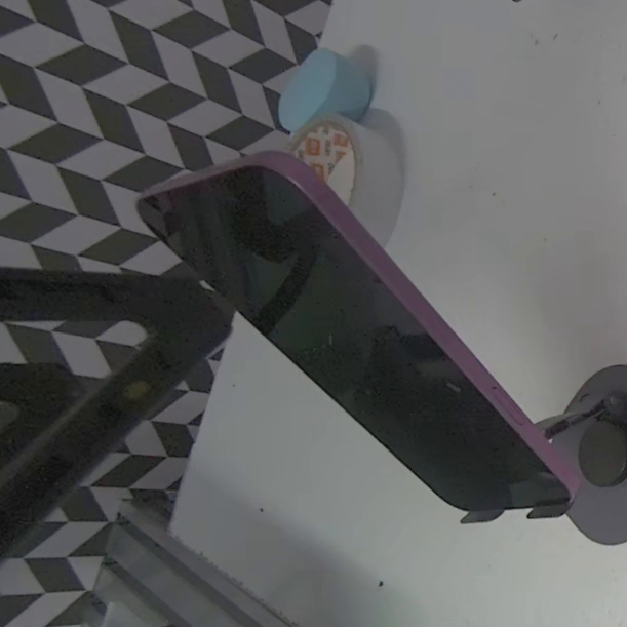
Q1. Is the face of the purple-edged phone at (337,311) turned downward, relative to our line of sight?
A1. Yep

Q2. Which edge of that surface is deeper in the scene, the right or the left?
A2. Left

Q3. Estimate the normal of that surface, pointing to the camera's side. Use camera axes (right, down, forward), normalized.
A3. [-0.50, 0.64, -0.58]

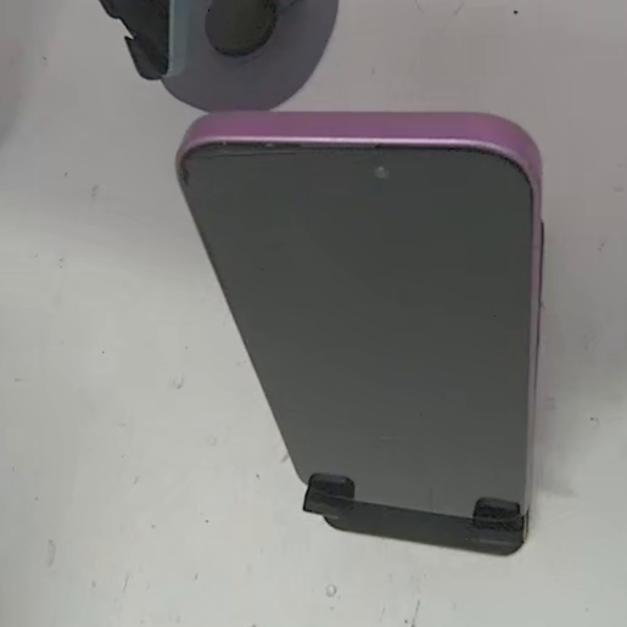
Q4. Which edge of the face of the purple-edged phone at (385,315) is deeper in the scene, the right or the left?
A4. Left

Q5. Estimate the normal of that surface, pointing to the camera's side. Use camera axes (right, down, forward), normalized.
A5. [-0.17, 0.82, -0.54]

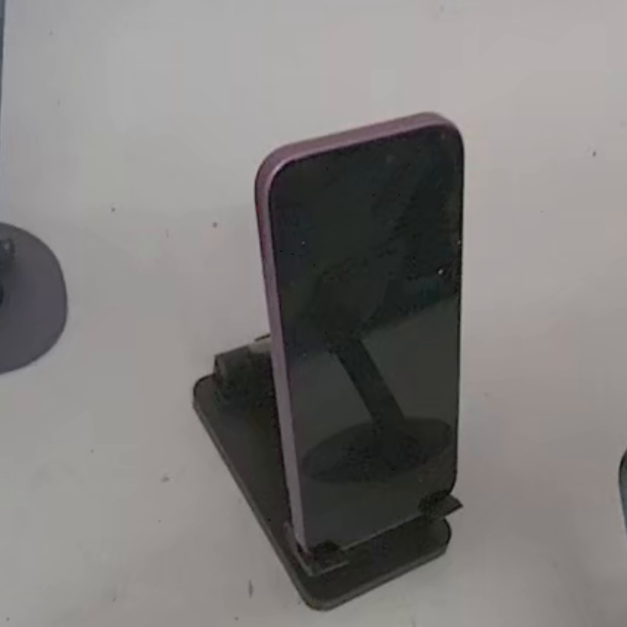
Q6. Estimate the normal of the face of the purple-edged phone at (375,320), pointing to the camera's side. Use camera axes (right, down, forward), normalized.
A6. [0.49, 0.42, -0.76]

